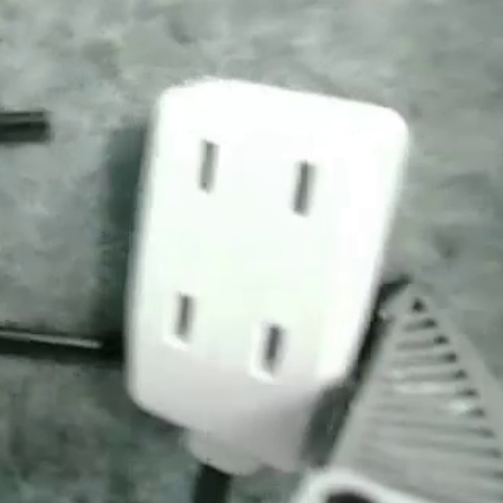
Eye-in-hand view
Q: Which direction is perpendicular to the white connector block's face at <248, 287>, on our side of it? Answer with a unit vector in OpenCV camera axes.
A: x=-0.17, y=0.32, z=-0.93
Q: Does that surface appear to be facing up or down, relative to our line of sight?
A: Down.
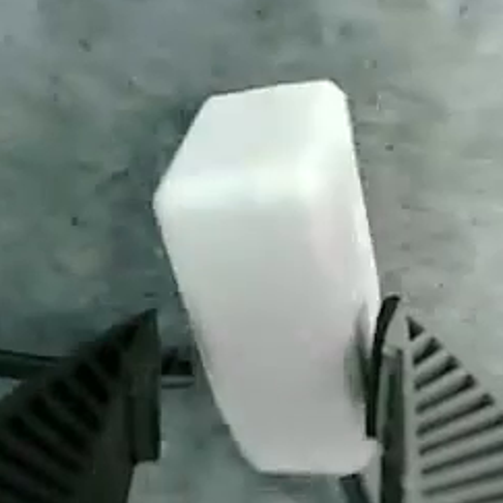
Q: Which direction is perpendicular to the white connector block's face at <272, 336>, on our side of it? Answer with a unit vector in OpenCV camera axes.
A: x=-0.10, y=0.61, z=-0.79
